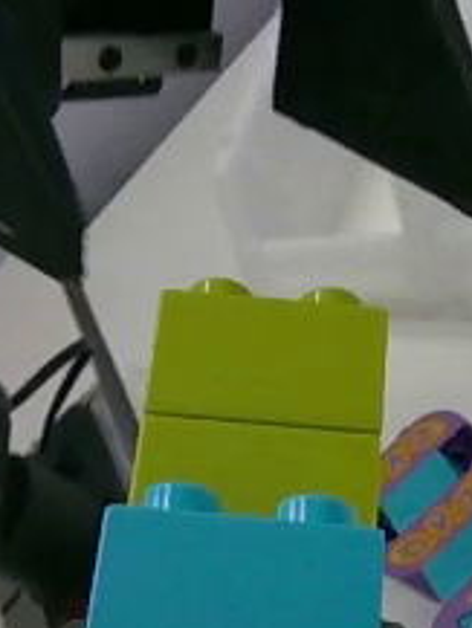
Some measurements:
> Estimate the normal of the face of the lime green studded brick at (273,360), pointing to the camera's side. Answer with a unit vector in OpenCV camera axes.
[-0.01, -0.50, -0.87]
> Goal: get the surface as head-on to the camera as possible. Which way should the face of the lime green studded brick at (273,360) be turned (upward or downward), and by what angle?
Turn it 28° down
